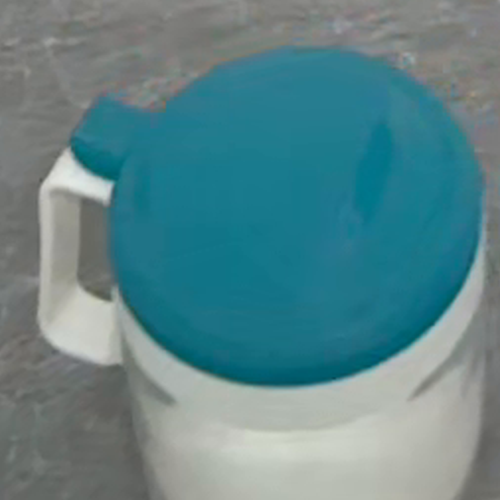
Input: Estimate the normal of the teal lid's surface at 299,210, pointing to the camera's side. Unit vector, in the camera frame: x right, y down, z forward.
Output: [-0.07, -0.66, -0.75]
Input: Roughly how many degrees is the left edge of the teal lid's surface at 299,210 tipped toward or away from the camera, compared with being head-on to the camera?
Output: 4 degrees away from the camera
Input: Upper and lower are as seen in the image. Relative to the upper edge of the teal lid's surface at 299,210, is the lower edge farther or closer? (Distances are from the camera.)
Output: closer
